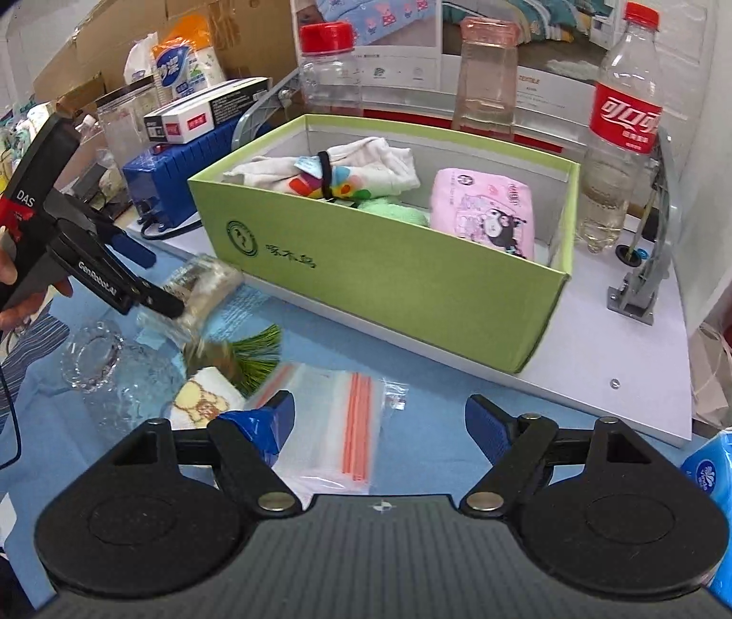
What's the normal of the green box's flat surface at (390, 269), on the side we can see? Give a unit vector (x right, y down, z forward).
[-0.50, 0.66, -0.56]
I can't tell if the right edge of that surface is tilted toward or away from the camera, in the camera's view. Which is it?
toward the camera
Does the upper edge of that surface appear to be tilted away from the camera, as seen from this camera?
no
